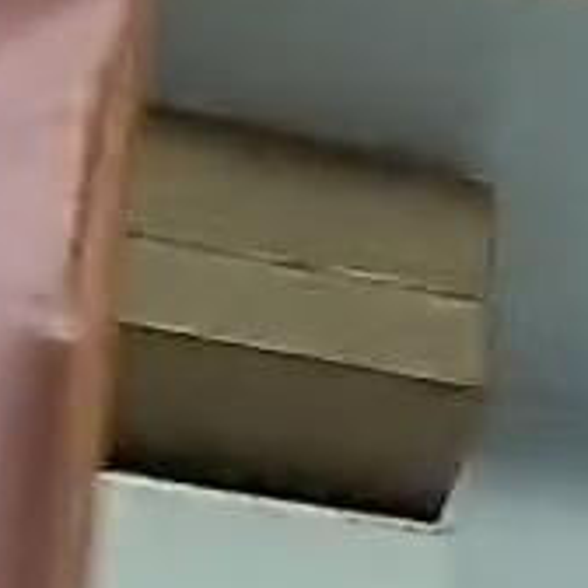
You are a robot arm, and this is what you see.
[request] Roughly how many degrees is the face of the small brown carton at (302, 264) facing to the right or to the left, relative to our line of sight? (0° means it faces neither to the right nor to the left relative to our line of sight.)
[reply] 17° to the right
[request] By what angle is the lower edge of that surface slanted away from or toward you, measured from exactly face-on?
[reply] 39° toward me
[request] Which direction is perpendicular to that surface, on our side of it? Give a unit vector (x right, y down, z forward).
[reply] x=0.23, y=-0.60, z=-0.76
